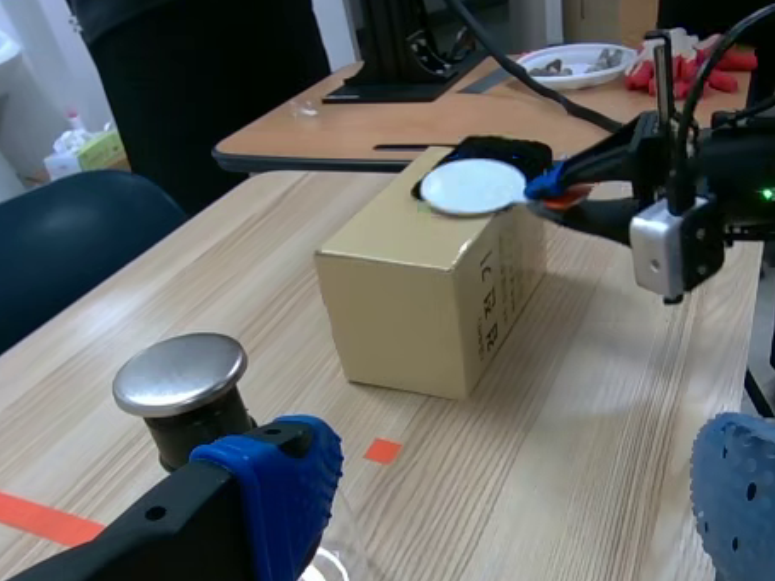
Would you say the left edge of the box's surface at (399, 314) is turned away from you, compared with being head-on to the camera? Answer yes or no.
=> Yes
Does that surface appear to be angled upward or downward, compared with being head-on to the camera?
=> Down
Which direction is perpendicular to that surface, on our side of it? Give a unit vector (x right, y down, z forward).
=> x=-0.46, y=0.48, z=-0.75
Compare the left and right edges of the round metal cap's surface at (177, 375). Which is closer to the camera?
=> Right
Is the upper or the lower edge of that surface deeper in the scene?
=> Upper
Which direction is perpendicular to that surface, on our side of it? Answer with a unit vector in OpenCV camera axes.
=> x=-0.14, y=-0.85, z=-0.51
